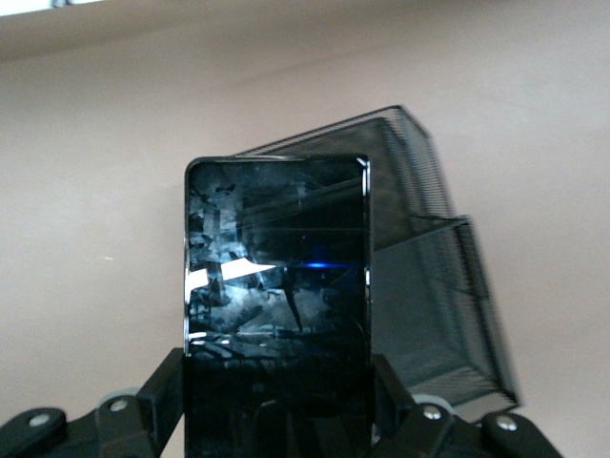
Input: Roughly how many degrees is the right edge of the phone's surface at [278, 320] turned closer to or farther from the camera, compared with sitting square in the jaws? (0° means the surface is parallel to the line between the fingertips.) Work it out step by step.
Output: Normal (right, down, forward): [-0.04, -0.06, -1.00]
Line between the fingertips: [1.00, -0.01, 0.00]
Result: Closer by 2 deg.
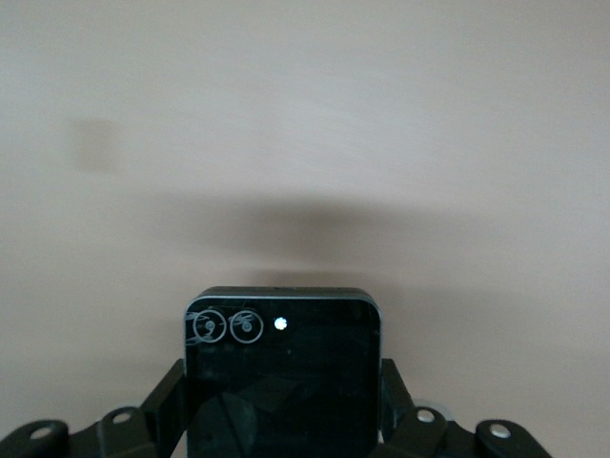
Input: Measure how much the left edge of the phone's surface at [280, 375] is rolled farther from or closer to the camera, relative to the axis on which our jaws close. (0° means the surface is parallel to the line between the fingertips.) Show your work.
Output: Normal (right, down, forward): [0.02, 0.05, -1.00]
Line between the fingertips: [1.00, -0.02, -0.01]
Result: Closer by 2 deg.
